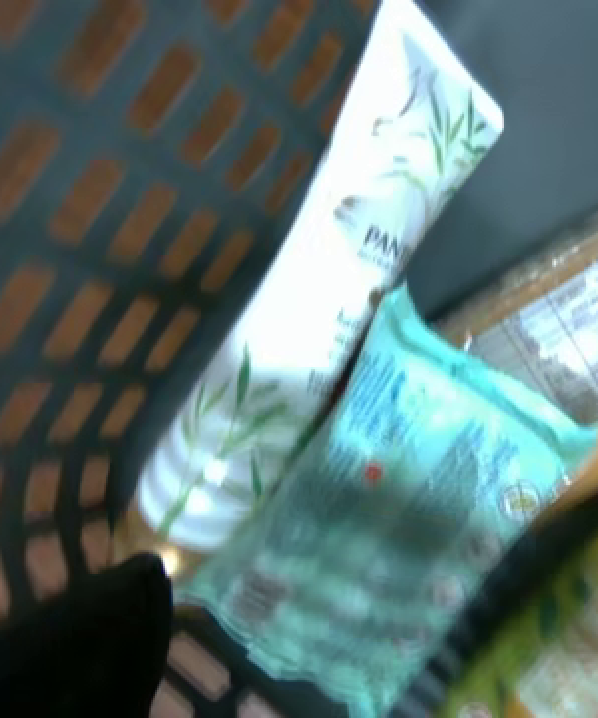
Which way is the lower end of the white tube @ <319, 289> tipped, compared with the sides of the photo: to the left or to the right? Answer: left
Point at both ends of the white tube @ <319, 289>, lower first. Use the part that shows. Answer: <172, 542> and <466, 40>
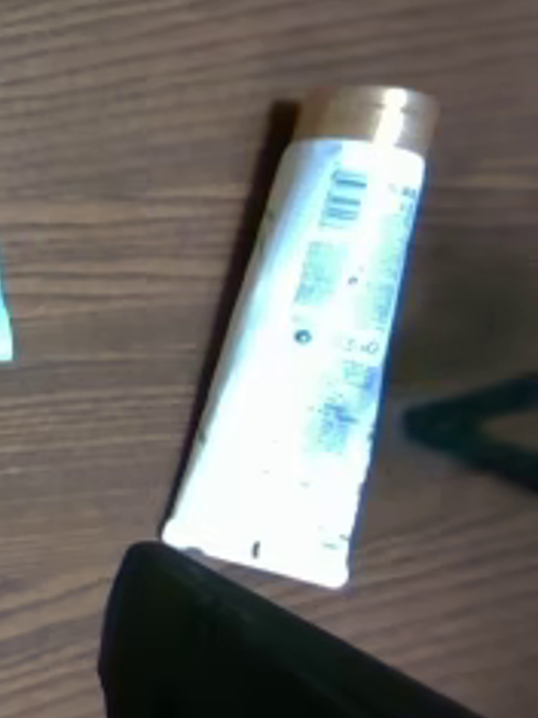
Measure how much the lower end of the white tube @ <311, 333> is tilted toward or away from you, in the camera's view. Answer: toward by 1 deg
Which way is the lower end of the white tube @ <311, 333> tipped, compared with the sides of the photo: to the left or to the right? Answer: left
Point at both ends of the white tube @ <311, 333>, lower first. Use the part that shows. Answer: <254, 572> and <369, 87>
